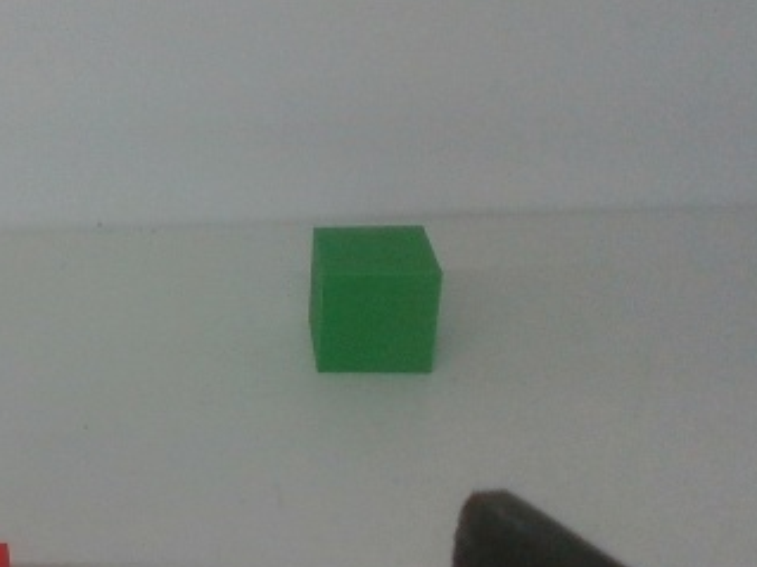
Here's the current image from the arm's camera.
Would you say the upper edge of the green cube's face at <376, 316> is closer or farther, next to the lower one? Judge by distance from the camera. closer
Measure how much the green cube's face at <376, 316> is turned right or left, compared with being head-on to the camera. 9° right
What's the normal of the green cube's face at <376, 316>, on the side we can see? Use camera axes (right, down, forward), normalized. [0.13, 0.49, -0.86]
